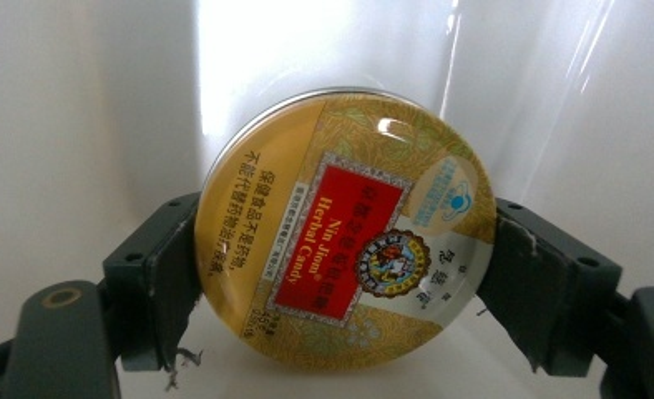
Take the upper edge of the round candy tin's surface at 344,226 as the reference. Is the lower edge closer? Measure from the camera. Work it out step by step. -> Normal (right, down, forward): [0.11, 0.33, -0.94]
Result: No
